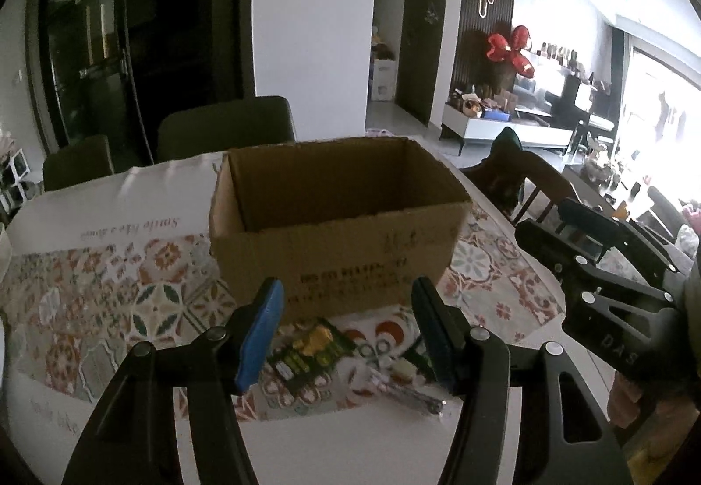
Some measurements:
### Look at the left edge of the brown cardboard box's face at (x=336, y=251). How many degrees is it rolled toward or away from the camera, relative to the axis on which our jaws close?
14° toward the camera.

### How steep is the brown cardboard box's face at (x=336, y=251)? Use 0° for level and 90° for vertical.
90°.

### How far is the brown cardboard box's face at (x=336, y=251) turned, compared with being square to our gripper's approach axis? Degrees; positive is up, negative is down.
-25

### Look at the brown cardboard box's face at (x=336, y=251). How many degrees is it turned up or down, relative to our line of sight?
48° down.

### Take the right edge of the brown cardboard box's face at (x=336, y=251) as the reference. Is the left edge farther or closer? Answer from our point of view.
Closer.

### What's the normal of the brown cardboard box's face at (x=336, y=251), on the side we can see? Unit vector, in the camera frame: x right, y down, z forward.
(0.25, 0.71, -0.66)

